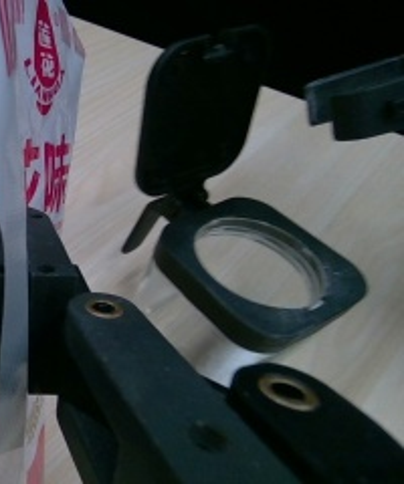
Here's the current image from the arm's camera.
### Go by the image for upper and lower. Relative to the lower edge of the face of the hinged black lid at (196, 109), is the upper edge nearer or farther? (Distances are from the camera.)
Nearer

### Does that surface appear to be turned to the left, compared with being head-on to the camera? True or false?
False

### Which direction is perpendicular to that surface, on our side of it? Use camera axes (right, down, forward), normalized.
[0.72, 0.51, -0.47]

